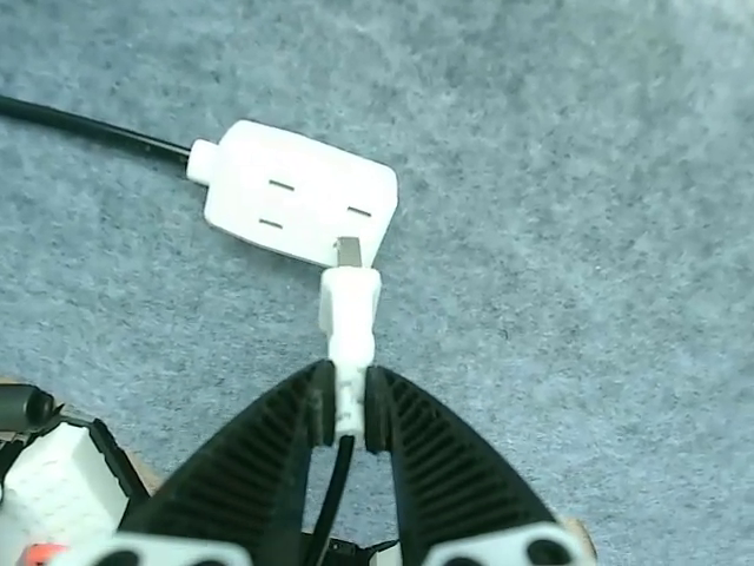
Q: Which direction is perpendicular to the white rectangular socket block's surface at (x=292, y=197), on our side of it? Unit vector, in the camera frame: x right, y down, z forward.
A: (-0.06, 0.46, -0.89)
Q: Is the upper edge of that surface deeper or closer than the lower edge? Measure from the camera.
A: closer
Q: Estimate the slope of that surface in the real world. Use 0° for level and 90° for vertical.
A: 7°
